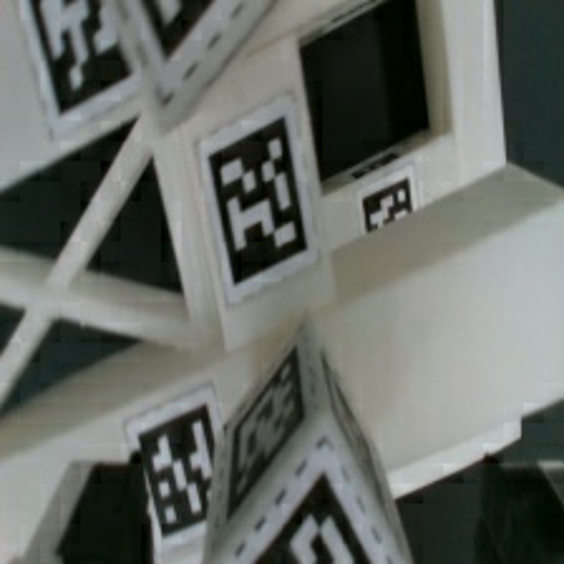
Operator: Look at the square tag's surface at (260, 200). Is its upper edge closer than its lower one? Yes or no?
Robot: Yes
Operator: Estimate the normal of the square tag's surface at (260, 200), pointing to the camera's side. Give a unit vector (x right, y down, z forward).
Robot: (0.02, 0.30, -0.95)
